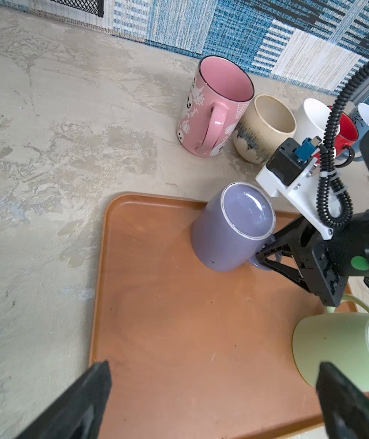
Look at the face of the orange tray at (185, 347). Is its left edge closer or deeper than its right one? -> Closer.
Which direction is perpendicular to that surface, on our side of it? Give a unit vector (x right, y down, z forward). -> [0.29, -0.44, -0.85]
